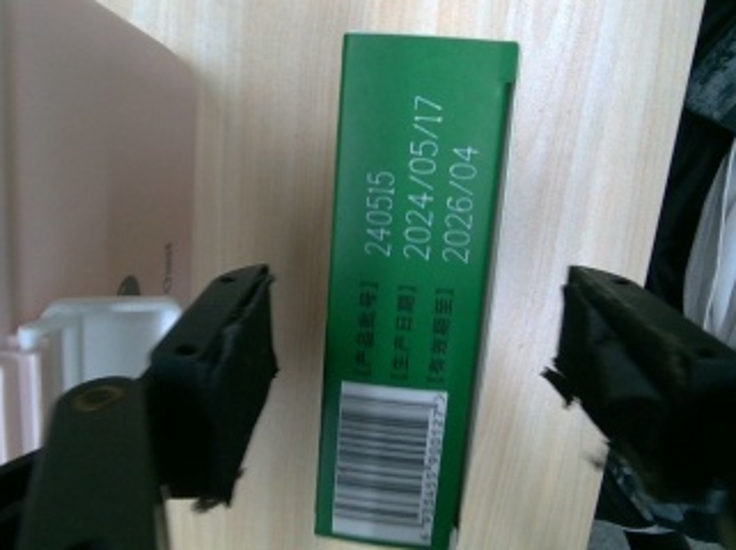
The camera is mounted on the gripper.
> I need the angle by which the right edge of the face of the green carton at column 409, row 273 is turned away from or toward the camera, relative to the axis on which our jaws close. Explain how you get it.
Normal (right, down, forward): x=-0.12, y=0.13, z=-0.98
Line between the fingertips: x=1.00, y=0.00, z=-0.01
Result: 6° toward
